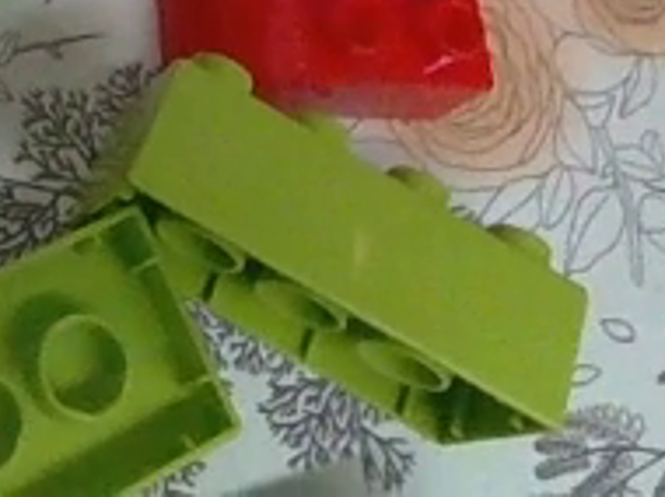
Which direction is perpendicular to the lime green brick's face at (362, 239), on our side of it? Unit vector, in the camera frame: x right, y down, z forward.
[0.41, -0.16, -0.90]
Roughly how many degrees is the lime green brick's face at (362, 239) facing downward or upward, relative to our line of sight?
11 degrees upward
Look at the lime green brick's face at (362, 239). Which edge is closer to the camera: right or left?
the left edge
